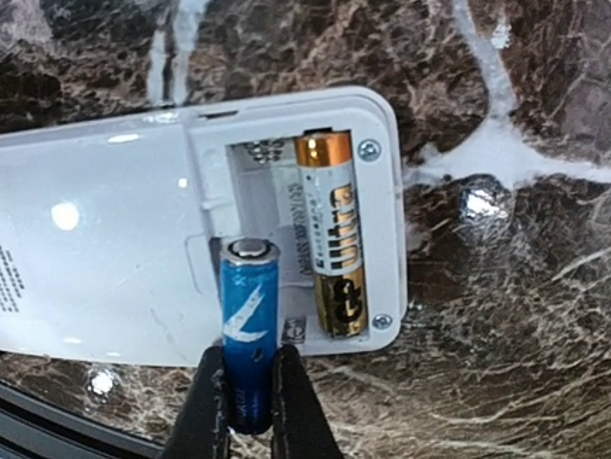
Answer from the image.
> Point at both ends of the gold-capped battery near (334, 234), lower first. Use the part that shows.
(346, 336) and (320, 132)
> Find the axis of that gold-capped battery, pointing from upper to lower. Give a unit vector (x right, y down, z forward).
x=0.14, y=0.89, z=0.43
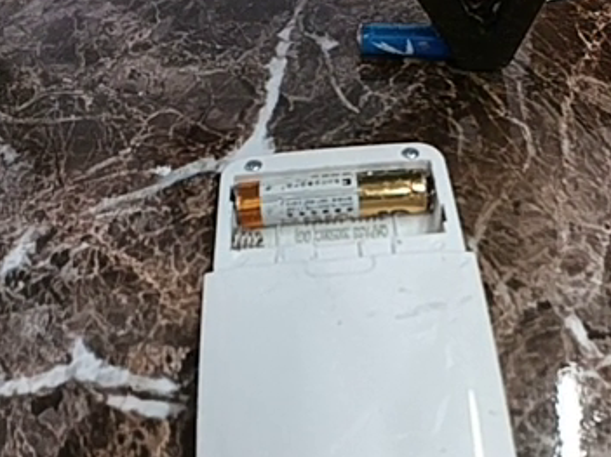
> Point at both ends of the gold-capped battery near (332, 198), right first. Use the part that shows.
(429, 189) and (234, 208)
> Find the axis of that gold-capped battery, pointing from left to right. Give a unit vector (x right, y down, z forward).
x=0.99, y=-0.10, z=-0.04
